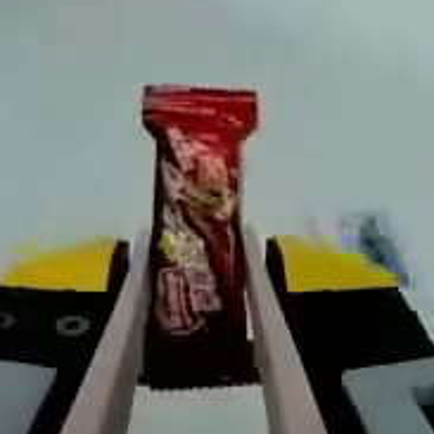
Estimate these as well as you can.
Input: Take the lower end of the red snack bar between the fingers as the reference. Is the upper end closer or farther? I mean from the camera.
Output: farther
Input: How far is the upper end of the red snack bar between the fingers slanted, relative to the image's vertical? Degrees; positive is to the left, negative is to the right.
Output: -1
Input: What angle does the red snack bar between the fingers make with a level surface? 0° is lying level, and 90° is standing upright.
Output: 10°
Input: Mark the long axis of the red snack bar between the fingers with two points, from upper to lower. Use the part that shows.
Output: x=199, y=88 and x=196, y=389
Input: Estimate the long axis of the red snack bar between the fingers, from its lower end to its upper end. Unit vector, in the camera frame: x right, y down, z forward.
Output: [-0.01, -0.94, 0.34]
